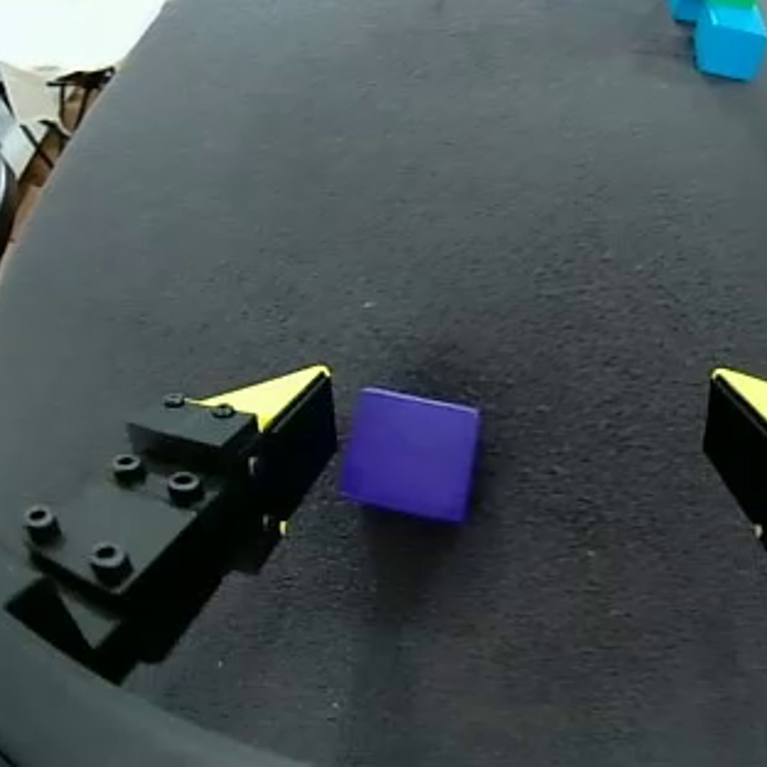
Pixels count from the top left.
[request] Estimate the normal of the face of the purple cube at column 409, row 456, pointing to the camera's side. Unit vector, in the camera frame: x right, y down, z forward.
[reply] (-0.15, -0.25, -0.96)
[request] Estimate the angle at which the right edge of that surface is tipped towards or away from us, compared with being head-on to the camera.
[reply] Towards by 6°.
